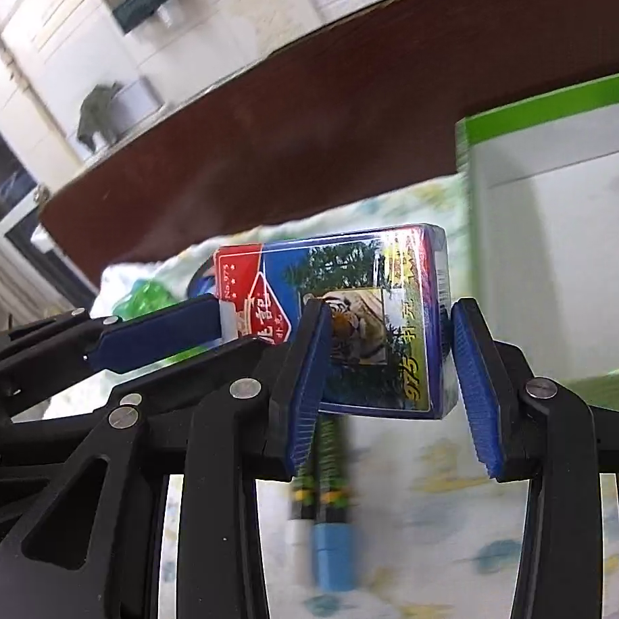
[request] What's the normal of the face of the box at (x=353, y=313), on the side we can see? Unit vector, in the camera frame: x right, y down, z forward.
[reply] x=-0.59, y=0.10, z=-0.80
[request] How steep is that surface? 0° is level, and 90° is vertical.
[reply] 39 degrees
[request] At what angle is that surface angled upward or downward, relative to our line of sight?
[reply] 8 degrees down
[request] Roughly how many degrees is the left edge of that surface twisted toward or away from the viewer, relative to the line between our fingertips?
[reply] 25 degrees away
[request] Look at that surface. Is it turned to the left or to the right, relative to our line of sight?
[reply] Left
